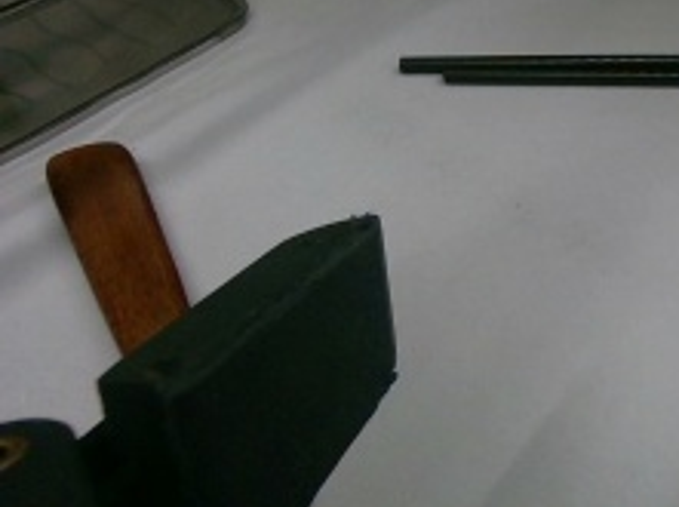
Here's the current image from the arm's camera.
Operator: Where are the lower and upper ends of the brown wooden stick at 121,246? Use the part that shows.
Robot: 159,342 and 81,146
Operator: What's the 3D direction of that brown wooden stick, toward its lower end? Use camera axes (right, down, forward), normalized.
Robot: x=0.39, y=0.70, z=-0.60
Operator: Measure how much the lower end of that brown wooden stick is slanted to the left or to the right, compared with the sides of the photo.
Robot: Right by 22 deg.
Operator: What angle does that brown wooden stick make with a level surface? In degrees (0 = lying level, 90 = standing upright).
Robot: 0 deg.
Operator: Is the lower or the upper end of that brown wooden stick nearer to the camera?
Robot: Lower.
